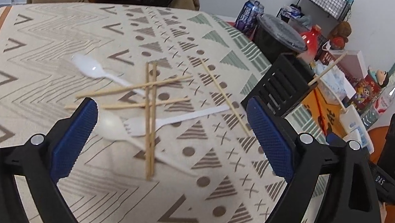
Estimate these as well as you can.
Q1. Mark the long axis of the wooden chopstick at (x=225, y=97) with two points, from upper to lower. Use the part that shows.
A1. (x=200, y=58) and (x=250, y=136)

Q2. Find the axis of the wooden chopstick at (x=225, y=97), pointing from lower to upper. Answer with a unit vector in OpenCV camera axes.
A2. x=-0.44, y=-0.82, z=0.37

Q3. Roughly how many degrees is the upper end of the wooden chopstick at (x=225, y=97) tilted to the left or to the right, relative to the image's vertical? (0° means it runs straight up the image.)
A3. 33 degrees left

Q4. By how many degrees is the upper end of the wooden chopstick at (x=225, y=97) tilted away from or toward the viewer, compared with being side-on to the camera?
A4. 22 degrees away

